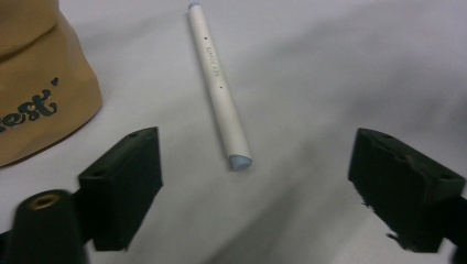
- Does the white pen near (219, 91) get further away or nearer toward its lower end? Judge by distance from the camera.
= Nearer
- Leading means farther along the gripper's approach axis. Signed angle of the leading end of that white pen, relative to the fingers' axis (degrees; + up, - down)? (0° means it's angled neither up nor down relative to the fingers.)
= 43
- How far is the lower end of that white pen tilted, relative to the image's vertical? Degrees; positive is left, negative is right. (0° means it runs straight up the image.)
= -17
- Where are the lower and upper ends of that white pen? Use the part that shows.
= (242, 169) and (192, 2)
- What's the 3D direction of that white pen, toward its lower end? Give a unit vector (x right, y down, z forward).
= x=0.26, y=0.84, z=-0.47
